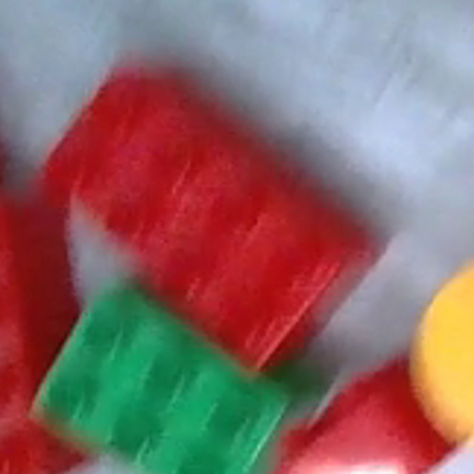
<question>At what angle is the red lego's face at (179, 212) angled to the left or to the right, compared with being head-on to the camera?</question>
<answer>left by 35°</answer>
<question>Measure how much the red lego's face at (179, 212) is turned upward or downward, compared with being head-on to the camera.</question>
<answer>down by 8°</answer>
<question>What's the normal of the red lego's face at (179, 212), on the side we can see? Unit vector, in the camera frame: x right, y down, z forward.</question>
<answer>x=-0.53, y=0.13, z=-0.83</answer>
